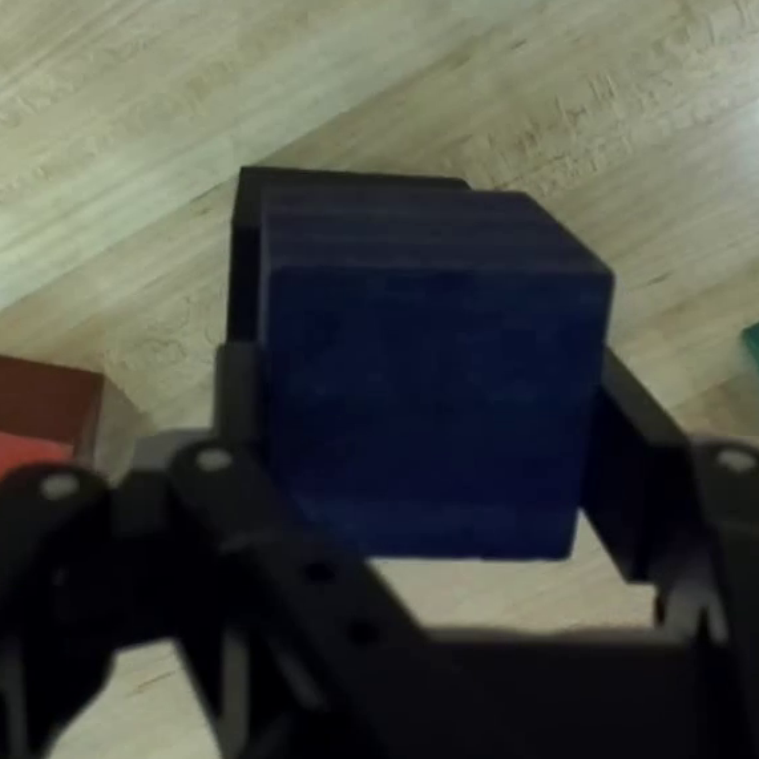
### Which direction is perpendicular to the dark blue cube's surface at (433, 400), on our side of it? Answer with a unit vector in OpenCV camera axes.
(0.08, 0.33, -0.94)

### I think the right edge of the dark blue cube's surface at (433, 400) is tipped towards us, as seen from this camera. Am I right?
no

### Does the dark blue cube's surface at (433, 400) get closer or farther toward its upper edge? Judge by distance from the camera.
closer

